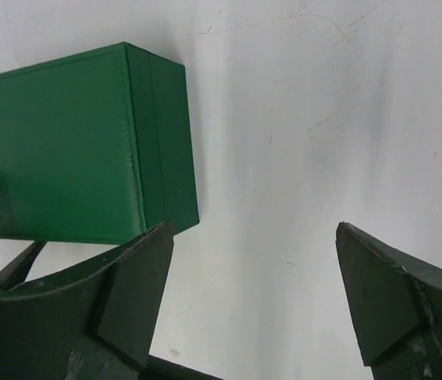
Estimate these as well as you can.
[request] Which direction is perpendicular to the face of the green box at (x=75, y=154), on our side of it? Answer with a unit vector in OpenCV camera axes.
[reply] x=-0.45, y=0.14, z=-0.88
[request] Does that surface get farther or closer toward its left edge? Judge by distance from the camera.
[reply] farther
